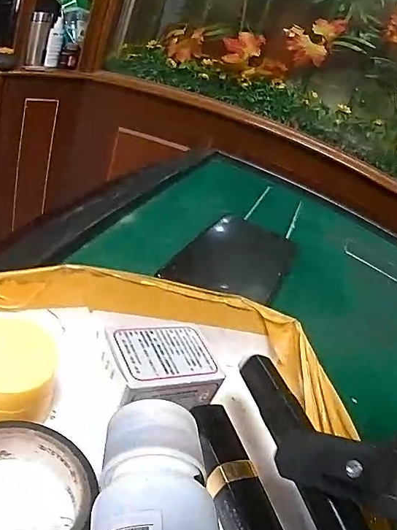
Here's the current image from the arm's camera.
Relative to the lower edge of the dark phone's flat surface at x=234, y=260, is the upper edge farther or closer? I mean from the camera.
Farther.
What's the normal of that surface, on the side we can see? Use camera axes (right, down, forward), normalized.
x=0.30, y=-0.83, z=-0.48
